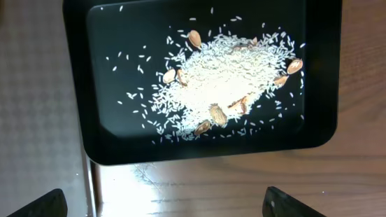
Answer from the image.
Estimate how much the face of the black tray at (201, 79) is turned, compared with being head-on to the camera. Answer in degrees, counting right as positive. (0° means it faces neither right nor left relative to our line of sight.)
10
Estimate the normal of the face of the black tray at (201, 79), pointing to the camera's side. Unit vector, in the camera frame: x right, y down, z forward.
[0.13, 0.10, -0.99]
